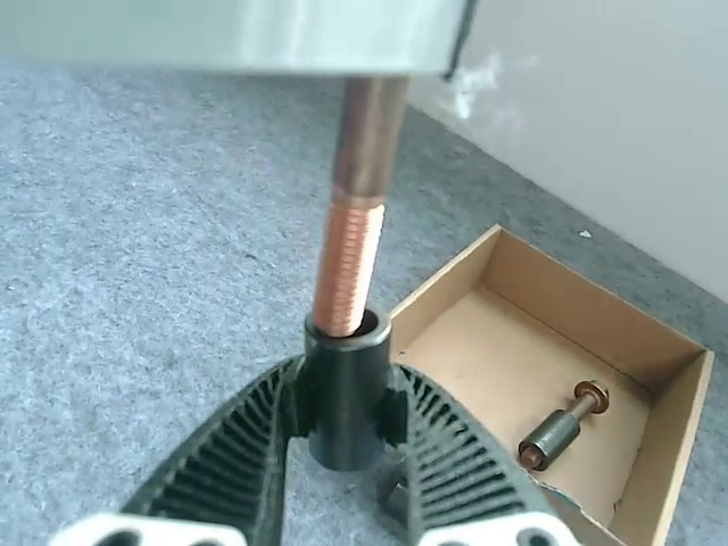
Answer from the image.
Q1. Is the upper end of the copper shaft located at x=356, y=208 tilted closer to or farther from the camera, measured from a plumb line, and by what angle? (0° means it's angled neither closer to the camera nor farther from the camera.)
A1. 17 degrees farther.

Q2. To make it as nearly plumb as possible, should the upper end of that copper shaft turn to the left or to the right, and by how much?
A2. Turn it 1 degree right.

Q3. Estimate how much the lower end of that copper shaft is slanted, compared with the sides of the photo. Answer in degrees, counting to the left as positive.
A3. 11

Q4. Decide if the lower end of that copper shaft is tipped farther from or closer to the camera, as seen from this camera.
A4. Farther.

